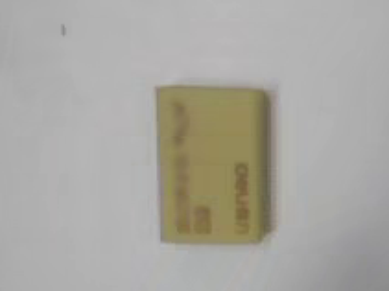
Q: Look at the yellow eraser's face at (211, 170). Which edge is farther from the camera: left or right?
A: Left.
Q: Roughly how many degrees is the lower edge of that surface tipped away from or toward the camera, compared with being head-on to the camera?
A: 6 degrees away.
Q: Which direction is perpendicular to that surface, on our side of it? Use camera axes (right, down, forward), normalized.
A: (-0.18, 0.08, -0.98)
